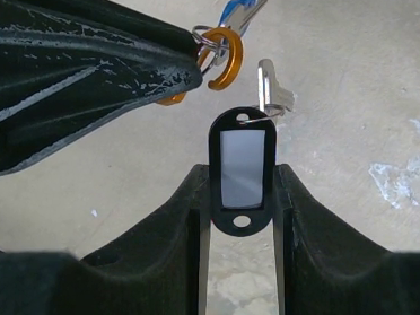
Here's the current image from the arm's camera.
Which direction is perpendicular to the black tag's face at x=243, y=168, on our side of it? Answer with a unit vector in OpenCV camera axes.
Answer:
x=0.01, y=0.46, z=-0.89
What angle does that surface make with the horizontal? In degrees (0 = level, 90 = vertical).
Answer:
22 degrees.
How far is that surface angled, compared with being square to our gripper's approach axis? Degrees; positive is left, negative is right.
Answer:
-6
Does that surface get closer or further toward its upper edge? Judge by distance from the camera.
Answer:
Closer.
